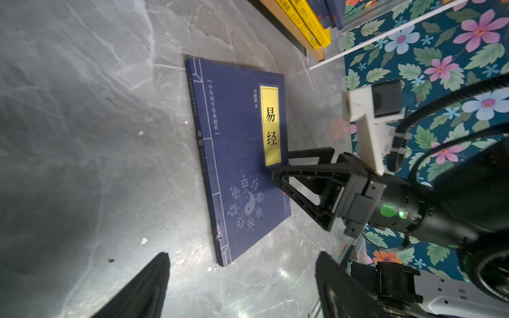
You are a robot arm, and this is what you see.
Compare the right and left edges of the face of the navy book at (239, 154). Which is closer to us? left
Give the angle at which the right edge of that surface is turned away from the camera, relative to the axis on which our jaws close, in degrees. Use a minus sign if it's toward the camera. 44
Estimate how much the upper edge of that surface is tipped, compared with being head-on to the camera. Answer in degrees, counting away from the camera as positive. 4
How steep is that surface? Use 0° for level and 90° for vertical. 4 degrees
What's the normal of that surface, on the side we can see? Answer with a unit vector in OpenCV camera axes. [0.74, -0.04, -0.67]
